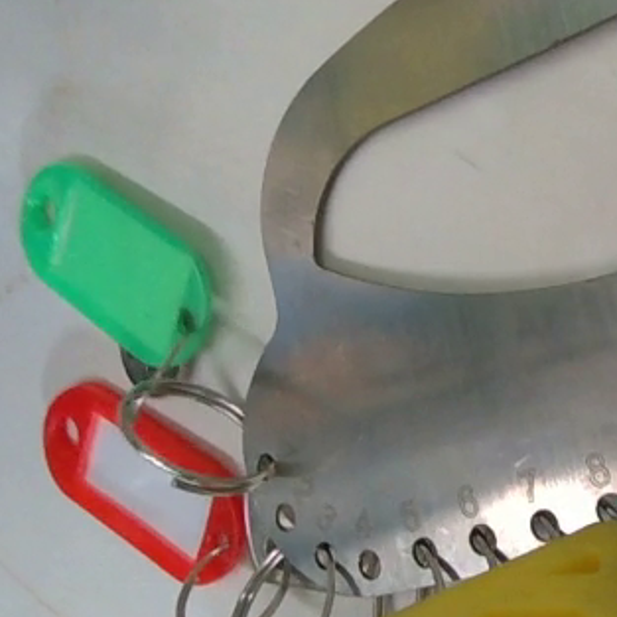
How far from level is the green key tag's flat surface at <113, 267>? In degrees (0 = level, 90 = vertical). 2 deg
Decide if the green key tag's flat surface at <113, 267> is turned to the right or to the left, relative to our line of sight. left
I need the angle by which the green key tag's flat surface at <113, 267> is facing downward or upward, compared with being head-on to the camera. 1 deg down
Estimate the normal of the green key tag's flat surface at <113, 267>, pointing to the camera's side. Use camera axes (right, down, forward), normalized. [-0.66, 0.05, -0.75]
